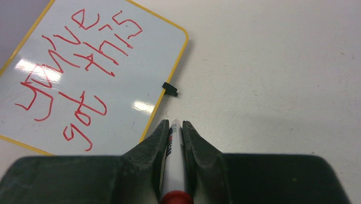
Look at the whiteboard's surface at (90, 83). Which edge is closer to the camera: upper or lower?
lower

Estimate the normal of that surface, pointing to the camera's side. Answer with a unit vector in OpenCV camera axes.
x=0.24, y=-0.16, z=-0.96

